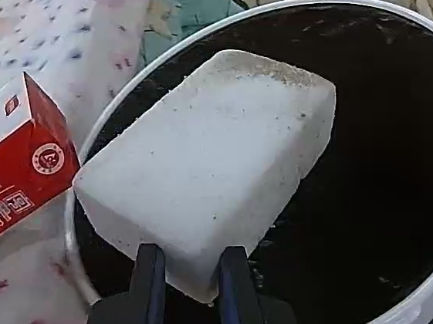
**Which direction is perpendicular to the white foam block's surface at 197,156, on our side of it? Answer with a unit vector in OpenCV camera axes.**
[-0.13, -0.66, -0.74]

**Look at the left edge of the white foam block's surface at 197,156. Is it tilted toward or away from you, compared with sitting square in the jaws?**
Away from me.

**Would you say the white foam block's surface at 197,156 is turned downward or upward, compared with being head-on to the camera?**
Upward.

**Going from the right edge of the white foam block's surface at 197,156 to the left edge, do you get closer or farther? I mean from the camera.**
Farther.

